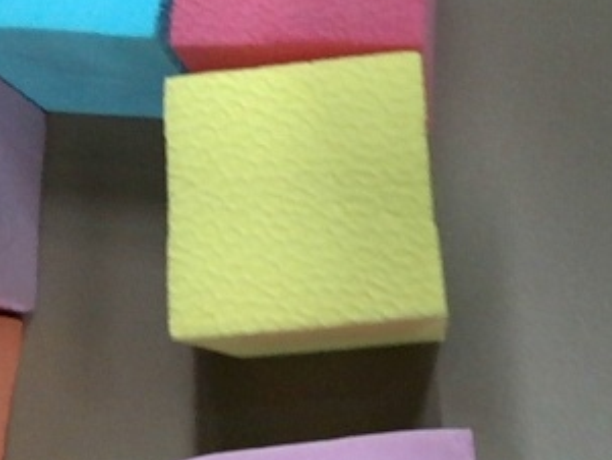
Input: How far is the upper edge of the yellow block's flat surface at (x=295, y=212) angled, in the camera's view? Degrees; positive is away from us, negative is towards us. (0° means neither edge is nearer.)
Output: 15
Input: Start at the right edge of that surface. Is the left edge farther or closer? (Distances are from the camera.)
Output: Farther.
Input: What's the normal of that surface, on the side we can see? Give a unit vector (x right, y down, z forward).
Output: (-0.16, -0.23, -0.96)
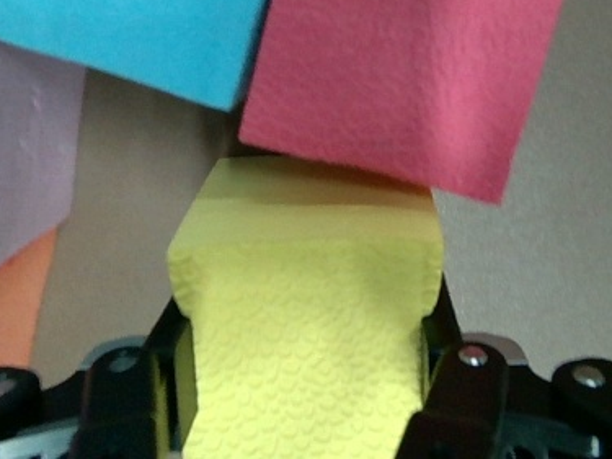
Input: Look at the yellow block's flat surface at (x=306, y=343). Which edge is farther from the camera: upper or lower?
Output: Lower.
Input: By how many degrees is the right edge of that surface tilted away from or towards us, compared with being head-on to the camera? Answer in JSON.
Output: {"direction": "towards", "degrees": 5}
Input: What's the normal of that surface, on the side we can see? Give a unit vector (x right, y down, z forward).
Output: (-0.08, 0.34, -0.94)
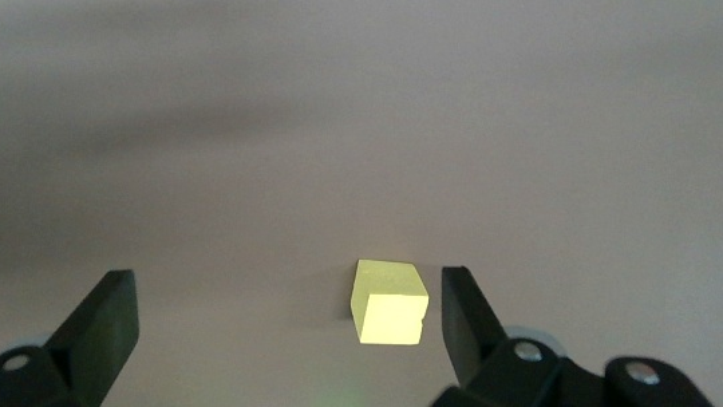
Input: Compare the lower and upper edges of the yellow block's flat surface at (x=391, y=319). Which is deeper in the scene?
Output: Lower.
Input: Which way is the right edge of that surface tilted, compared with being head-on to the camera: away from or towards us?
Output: Away.
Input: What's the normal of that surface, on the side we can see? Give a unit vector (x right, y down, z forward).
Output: (0.16, 0.47, -0.87)
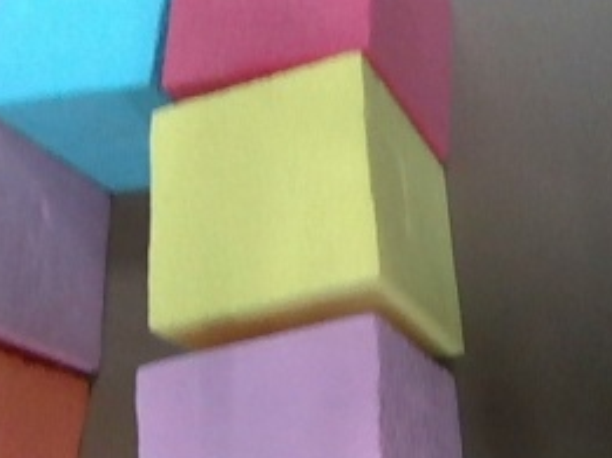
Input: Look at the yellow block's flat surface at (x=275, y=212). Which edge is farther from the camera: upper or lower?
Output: Upper.
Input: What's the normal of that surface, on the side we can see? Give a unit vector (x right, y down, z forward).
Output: (-0.44, -0.39, -0.81)
